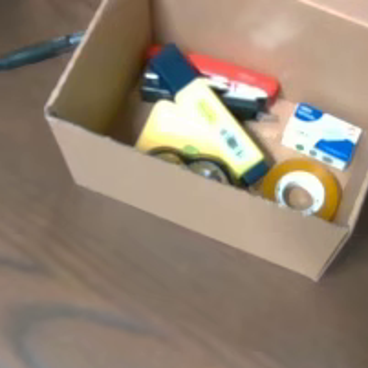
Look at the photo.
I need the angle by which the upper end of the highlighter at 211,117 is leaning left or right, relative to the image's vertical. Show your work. Ends: upper 158,51; lower 260,179
Result: 39° left
